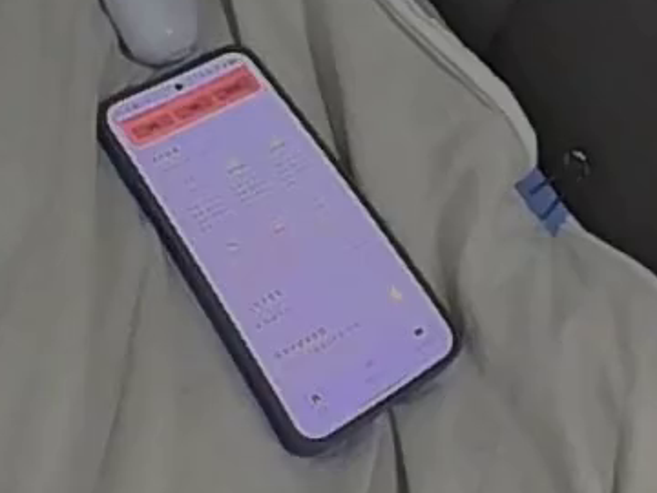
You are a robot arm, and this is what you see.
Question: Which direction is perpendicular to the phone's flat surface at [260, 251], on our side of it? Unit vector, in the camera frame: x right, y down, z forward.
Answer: x=0.35, y=-0.49, z=-0.80

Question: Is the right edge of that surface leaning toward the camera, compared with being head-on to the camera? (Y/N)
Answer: N

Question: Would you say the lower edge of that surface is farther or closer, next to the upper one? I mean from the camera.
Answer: closer

